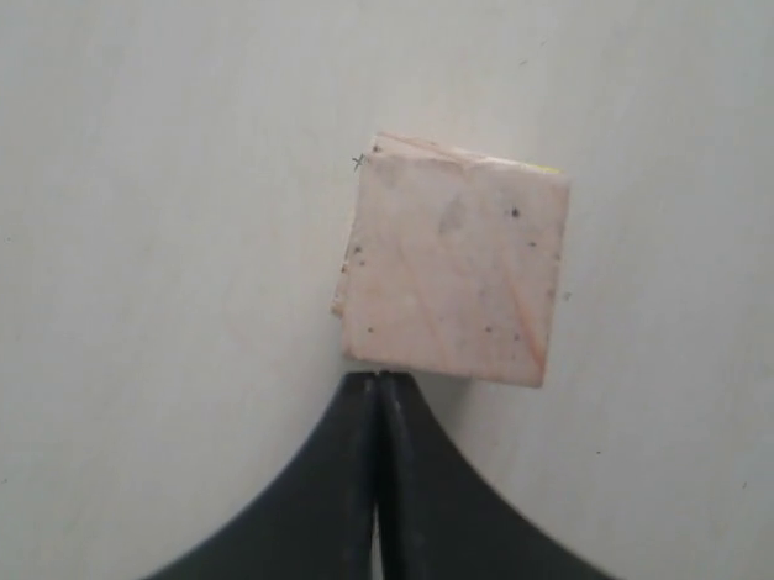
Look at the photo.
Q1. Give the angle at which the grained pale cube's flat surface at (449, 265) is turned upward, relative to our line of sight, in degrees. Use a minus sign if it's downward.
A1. -1

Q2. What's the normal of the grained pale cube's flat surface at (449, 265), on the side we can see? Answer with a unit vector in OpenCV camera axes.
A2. (-0.06, 0.05, -1.00)

